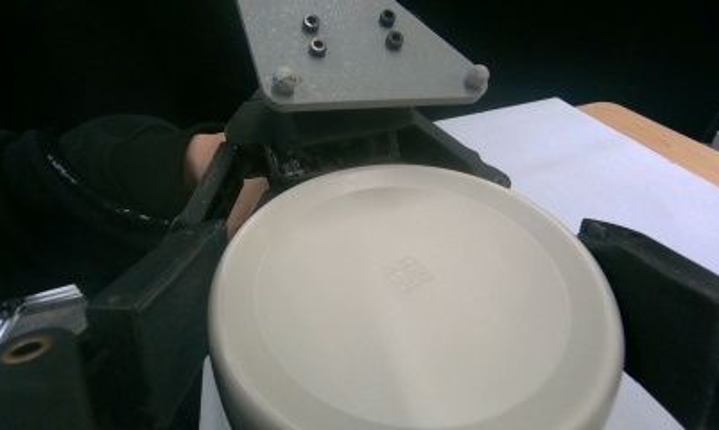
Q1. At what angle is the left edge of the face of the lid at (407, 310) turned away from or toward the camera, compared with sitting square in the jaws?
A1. 0 deg

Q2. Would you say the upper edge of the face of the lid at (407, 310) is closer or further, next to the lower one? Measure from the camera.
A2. further

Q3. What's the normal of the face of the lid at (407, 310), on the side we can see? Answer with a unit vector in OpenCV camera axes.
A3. x=0.00, y=-0.70, z=-0.71

